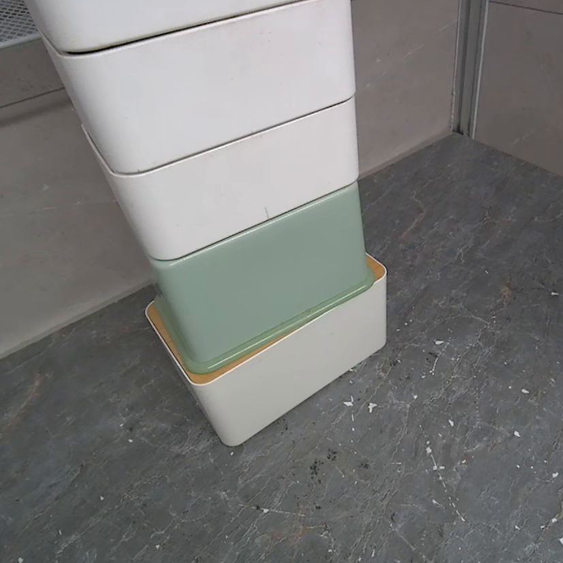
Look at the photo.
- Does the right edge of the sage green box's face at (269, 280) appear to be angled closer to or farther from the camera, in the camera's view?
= farther from the camera
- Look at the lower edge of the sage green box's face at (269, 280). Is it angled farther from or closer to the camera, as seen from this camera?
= farther from the camera
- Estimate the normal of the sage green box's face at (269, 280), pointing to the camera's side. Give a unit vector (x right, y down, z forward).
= x=0.45, y=0.47, z=-0.76
